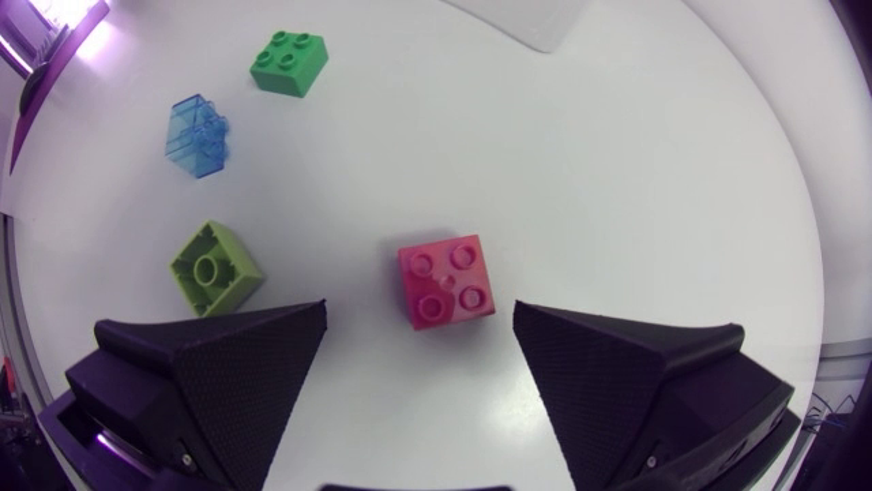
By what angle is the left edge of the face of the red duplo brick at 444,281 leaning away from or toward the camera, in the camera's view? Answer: 8° toward the camera
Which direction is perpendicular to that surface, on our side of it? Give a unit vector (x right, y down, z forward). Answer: (0.11, -0.16, -0.98)
